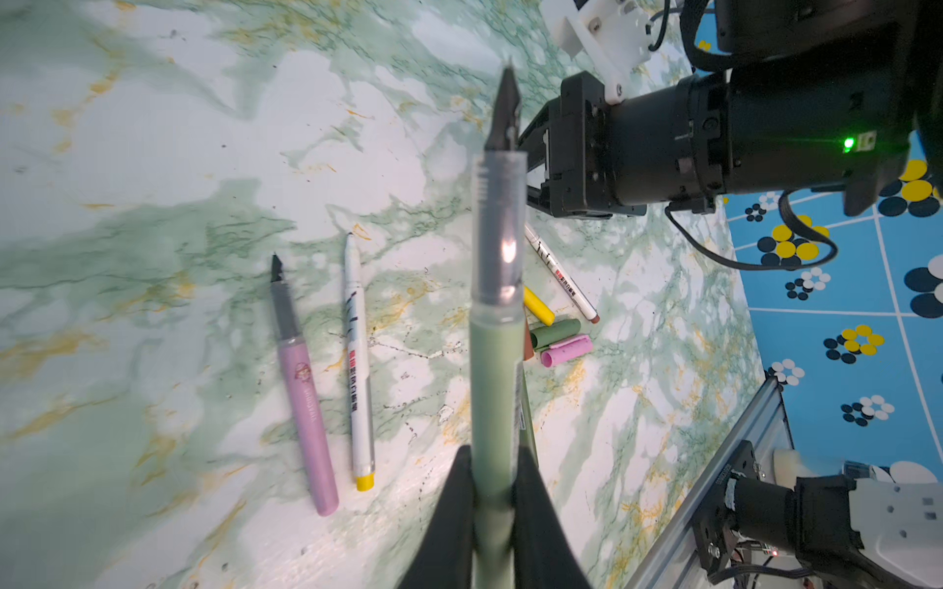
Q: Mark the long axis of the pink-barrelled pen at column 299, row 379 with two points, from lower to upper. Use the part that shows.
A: column 329, row 514 and column 271, row 255
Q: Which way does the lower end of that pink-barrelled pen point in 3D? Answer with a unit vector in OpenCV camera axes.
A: x=0.25, y=0.97, z=0.01
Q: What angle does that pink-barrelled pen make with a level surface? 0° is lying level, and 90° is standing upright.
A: 1°
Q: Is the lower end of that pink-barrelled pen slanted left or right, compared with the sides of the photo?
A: right
